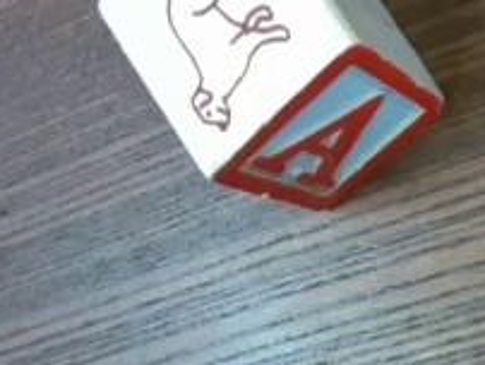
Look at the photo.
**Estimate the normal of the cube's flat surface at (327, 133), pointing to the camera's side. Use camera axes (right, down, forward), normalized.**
x=0.43, y=0.76, z=-0.49

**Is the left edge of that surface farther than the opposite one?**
no

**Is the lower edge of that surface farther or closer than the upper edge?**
farther

